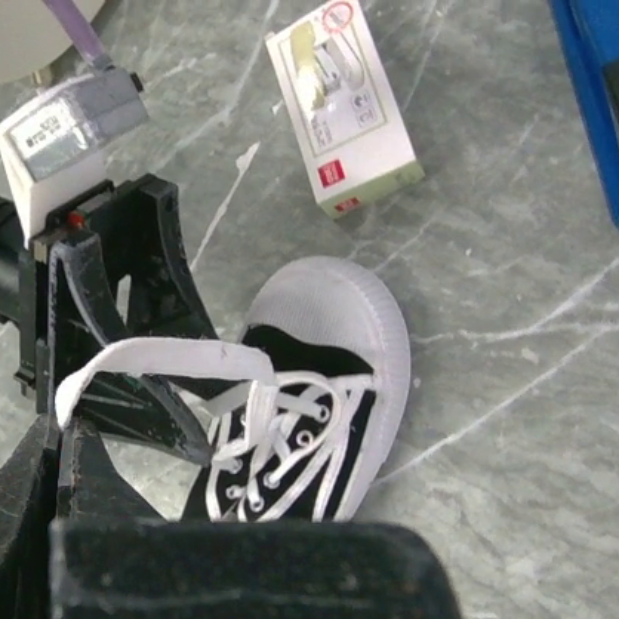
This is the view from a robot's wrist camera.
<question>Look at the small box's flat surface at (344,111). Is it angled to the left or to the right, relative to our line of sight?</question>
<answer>Left</answer>
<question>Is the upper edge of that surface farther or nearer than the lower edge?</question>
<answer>Farther</answer>
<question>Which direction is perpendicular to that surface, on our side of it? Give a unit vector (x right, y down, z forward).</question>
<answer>(-0.33, -0.11, -0.94)</answer>
